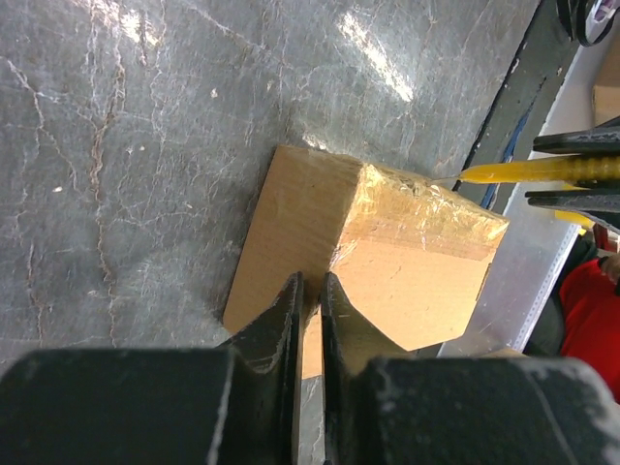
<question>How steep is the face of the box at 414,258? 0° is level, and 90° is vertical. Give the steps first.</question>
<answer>Normal (right, down, forward): [0.66, 0.35, -0.67]
Up: [0.67, 0.32, -0.67]
Result: 2°</answer>
